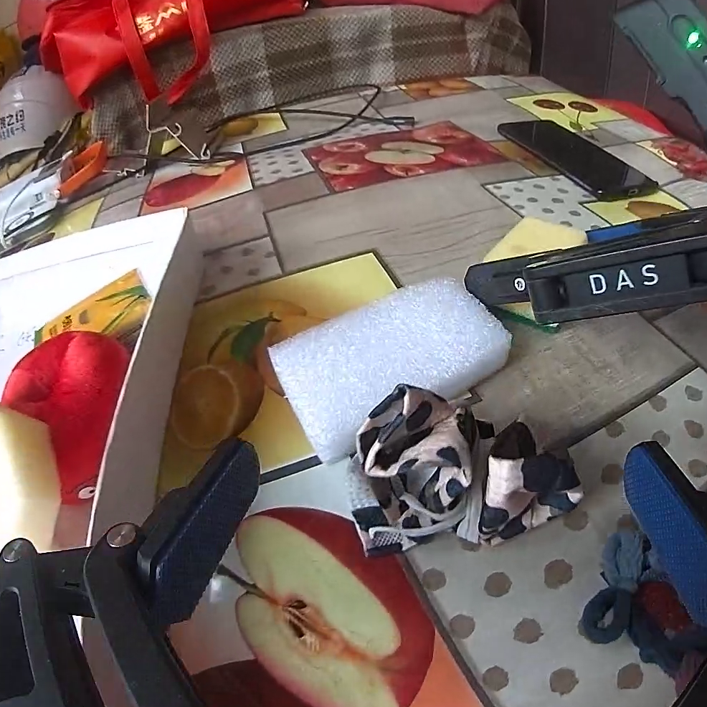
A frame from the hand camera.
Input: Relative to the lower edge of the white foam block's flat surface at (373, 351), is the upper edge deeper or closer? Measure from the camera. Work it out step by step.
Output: Normal (right, down, forward): [-0.10, -0.61, -0.79]
Result: deeper
